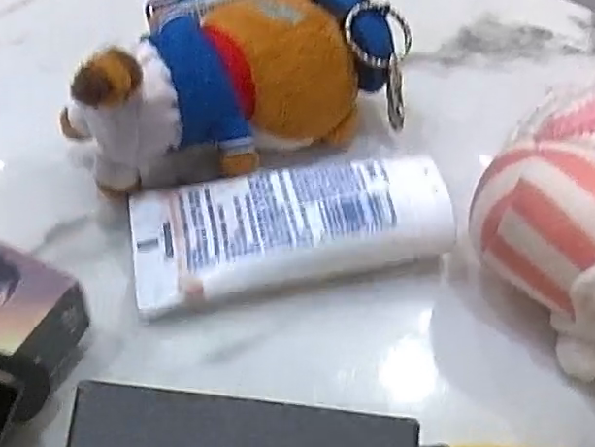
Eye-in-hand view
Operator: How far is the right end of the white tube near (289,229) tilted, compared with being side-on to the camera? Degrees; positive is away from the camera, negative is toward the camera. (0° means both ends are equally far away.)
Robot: -2
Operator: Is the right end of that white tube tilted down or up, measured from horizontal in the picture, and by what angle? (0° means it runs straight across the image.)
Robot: up by 11 deg
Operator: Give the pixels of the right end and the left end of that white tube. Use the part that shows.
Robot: (452,201) and (128,264)
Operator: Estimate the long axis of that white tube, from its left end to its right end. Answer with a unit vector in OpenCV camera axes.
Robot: x=0.98, y=-0.20, z=-0.03
